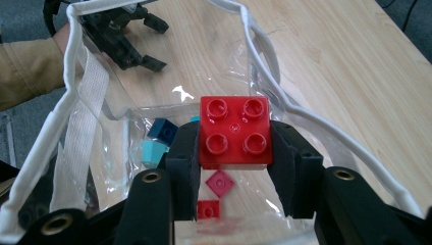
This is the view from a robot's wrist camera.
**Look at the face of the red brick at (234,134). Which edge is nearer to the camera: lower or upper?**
lower

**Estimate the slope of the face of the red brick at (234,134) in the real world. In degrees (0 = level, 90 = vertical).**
2 deg

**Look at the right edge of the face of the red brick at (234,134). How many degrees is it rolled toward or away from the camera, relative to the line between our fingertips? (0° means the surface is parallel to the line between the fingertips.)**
toward by 1 deg

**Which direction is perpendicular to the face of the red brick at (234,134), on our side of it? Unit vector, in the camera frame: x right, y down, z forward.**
[-0.01, -0.31, -0.95]

